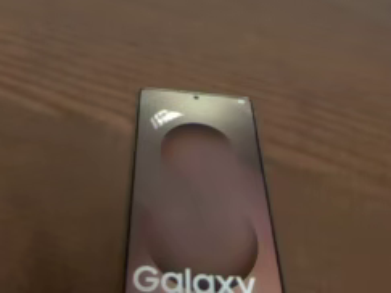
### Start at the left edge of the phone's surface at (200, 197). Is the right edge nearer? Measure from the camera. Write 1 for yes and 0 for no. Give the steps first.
Normal (right, down, forward): (0.15, -0.65, -0.74)
Result: 0

